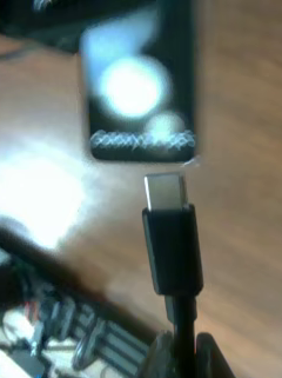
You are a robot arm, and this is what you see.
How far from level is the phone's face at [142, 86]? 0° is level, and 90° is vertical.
12°
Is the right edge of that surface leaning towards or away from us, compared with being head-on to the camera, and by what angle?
Towards us by 20°
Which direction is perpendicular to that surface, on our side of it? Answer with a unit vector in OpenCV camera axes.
x=-0.35, y=0.15, z=-0.93
